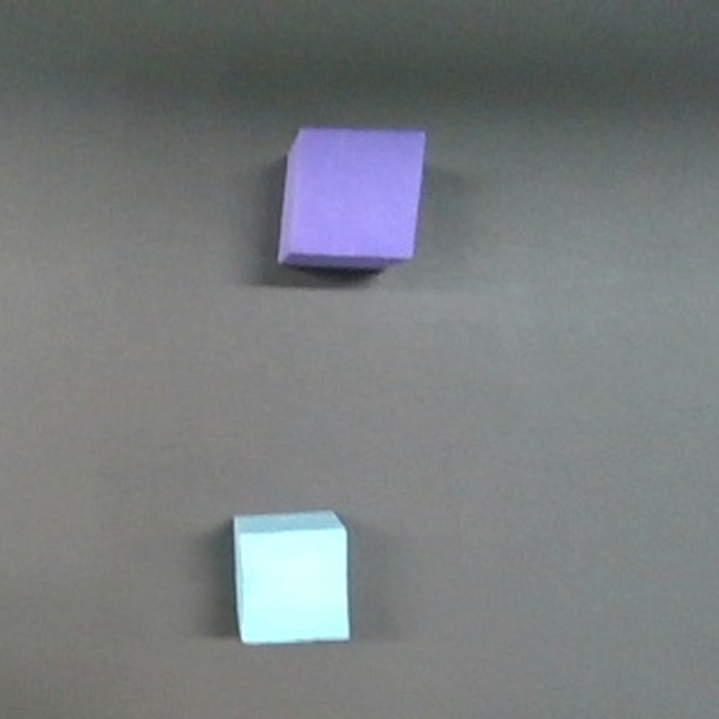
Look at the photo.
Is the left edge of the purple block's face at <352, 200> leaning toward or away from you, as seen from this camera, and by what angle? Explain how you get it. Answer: Normal (right, down, forward): [0.13, -0.01, -0.99]
Result: toward me by 7 degrees
